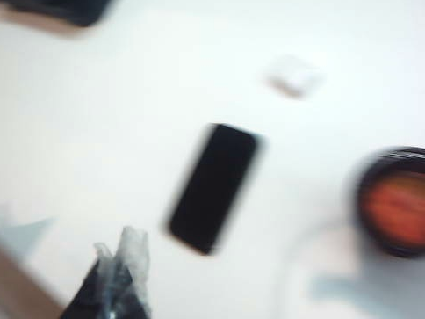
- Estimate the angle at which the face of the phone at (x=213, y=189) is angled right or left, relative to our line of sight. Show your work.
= Normal (right, down, forward): x=-0.39, y=-0.28, z=-0.88
Result: 23° left
